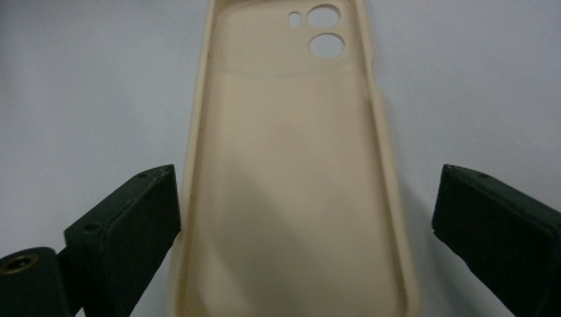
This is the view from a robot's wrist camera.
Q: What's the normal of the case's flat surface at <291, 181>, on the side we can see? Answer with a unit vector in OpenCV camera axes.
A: [-0.10, -0.41, -0.91]
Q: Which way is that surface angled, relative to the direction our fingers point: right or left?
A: Left.
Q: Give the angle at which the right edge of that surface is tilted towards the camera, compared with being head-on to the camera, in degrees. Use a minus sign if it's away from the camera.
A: 4
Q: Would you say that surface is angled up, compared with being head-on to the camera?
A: Yes.
